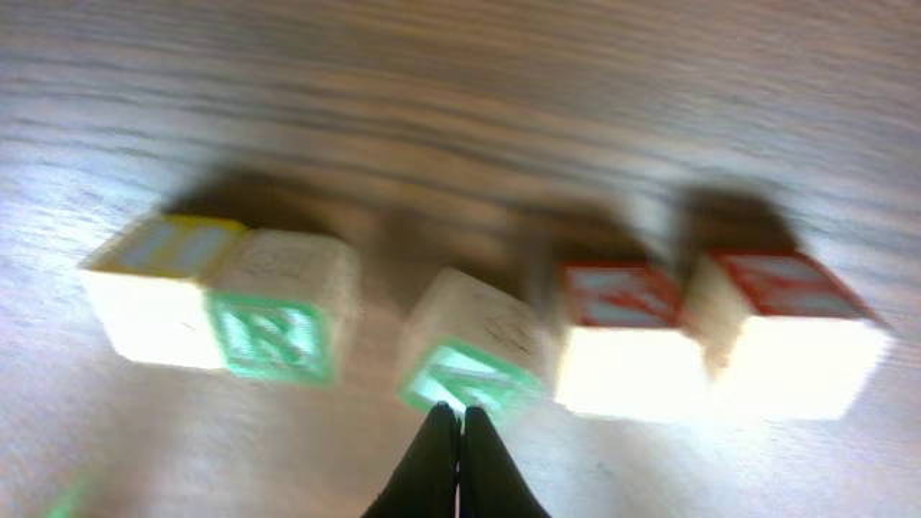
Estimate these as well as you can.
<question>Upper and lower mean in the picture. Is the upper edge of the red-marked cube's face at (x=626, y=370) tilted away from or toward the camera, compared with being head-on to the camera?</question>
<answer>toward the camera</answer>
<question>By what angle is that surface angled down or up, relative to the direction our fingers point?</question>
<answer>down by 9 deg</answer>
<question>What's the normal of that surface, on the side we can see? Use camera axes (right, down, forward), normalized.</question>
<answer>x=-0.03, y=0.55, z=-0.84</answer>
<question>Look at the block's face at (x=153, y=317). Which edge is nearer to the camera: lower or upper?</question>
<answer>the upper edge</answer>
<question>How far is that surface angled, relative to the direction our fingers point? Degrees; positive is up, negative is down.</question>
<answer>-8</answer>
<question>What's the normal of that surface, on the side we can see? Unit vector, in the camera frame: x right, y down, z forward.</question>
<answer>x=-0.05, y=0.54, z=-0.84</answer>
